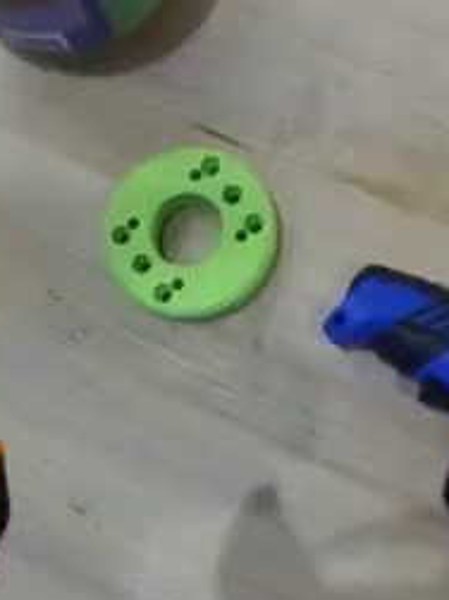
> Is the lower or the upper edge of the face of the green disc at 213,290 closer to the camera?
lower
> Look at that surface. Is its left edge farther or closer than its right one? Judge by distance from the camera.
farther
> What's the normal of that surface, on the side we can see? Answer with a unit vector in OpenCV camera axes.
(-0.16, -0.22, -0.96)
